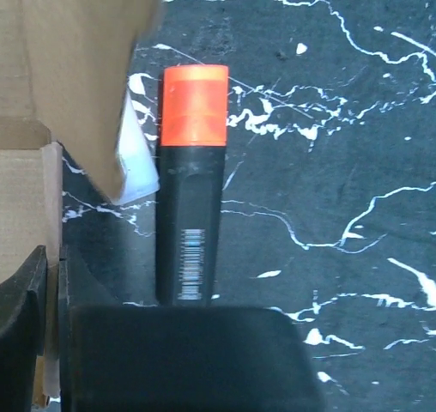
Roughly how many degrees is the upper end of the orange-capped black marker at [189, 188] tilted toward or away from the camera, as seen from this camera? 8° toward
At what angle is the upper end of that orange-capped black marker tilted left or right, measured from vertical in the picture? 2° right
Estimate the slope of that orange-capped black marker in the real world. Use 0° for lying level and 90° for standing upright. 3°
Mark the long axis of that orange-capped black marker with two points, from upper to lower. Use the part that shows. [194, 65] and [184, 307]
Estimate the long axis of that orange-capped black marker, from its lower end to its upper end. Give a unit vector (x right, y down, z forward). x=0.05, y=-0.99, z=-0.16
